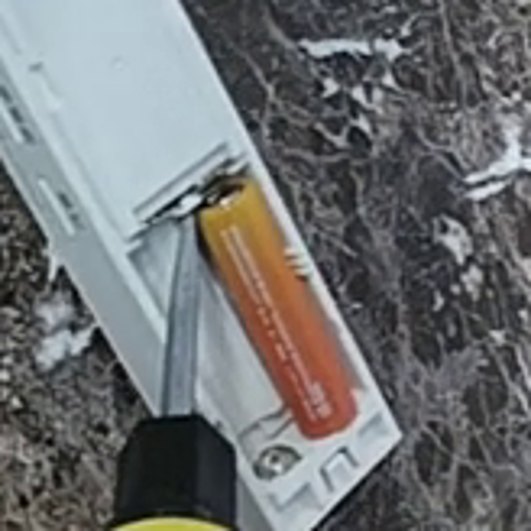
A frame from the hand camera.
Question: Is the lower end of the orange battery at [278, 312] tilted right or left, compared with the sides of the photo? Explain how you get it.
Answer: Ends: lower [337, 432]; upper [219, 191]
Result: Right

